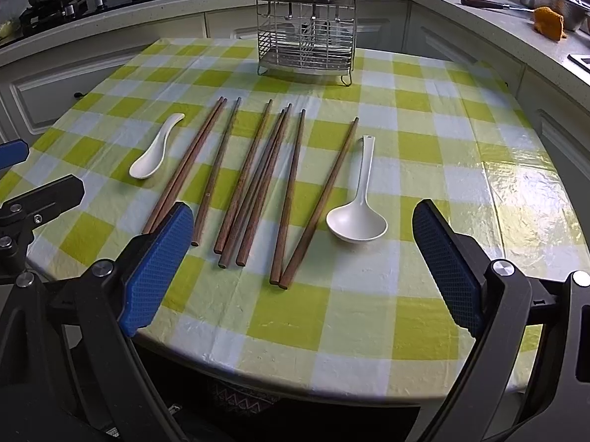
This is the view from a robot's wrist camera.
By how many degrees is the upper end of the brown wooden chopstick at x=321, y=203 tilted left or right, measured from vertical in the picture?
right by 23°
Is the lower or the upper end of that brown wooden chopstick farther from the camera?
the upper end
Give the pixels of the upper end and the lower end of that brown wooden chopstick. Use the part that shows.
x=356, y=117 and x=283, y=288
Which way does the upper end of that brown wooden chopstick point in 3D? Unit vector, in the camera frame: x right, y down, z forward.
[0.37, -0.76, 0.54]
